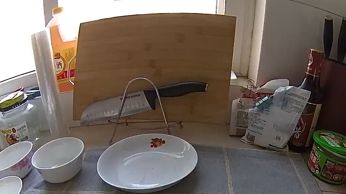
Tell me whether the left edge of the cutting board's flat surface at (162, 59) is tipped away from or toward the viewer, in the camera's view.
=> Away from the viewer
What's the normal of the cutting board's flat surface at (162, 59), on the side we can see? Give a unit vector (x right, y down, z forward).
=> (-0.18, -0.05, -0.98)
